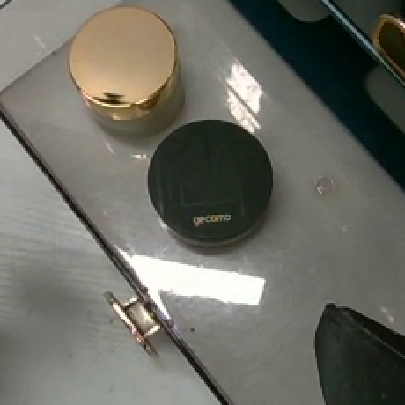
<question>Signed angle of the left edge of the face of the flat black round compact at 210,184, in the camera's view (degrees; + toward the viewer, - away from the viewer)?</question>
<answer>1</answer>
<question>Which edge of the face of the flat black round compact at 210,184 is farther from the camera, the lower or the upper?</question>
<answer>Upper.</answer>
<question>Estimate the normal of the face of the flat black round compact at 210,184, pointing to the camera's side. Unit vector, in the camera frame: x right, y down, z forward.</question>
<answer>[0.00, -0.25, -0.97]</answer>
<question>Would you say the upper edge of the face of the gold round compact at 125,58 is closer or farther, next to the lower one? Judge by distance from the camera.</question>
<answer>Farther.</answer>
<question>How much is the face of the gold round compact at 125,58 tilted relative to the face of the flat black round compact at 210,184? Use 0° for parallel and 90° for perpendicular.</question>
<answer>1°.</answer>
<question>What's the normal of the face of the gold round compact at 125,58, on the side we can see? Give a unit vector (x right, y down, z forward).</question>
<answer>[0.01, -0.22, -0.97]</answer>
